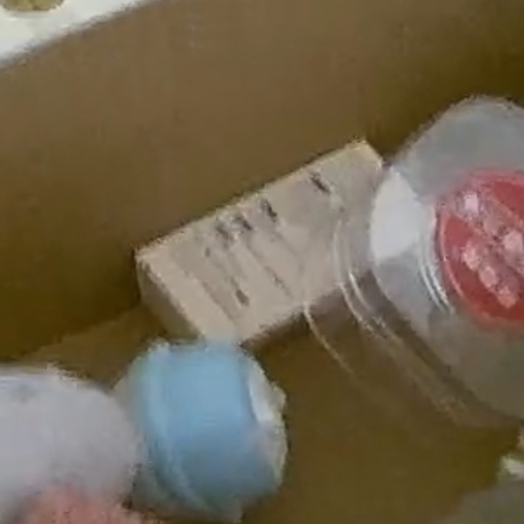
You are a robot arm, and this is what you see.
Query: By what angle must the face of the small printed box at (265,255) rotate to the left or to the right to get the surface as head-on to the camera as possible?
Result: turn it 1 deg right
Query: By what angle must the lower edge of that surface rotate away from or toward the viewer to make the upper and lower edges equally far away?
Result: turn it 37 deg away from the viewer
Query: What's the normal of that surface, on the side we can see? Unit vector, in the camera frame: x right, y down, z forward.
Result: x=-0.01, y=-0.60, z=-0.80
